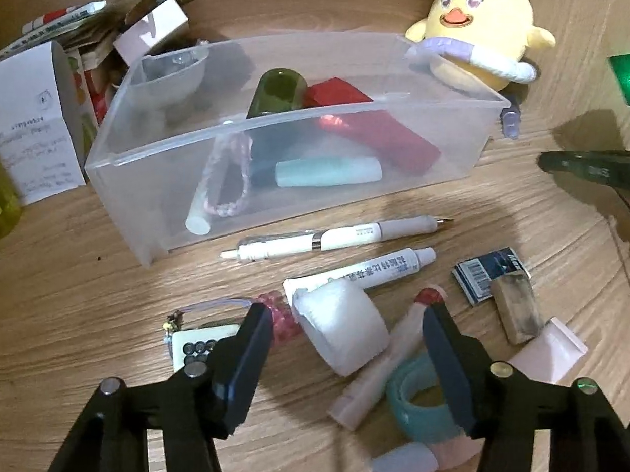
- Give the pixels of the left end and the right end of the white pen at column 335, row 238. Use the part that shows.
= column 220, row 255 and column 450, row 220
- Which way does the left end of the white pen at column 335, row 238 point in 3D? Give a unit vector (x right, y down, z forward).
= x=-0.98, y=0.14, z=-0.12
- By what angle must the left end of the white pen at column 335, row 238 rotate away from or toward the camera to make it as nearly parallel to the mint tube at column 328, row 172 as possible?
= Turn it toward the camera by 15°
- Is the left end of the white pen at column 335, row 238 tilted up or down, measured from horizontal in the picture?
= Down
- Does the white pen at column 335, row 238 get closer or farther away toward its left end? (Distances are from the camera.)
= Closer
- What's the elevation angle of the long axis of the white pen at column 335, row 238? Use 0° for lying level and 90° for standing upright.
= 1°
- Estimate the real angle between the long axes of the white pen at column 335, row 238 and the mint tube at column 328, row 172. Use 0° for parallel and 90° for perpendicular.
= 15°
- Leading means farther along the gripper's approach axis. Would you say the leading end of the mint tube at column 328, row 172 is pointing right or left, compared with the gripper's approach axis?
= Right
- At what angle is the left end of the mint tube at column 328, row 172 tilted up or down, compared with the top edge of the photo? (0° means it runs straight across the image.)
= Down by 4°
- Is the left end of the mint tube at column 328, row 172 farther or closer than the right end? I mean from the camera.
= Closer
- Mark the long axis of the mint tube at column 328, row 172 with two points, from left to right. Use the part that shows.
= column 275, row 176 and column 382, row 169
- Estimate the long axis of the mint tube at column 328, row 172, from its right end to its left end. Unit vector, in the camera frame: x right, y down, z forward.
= x=-0.92, y=0.15, z=-0.37
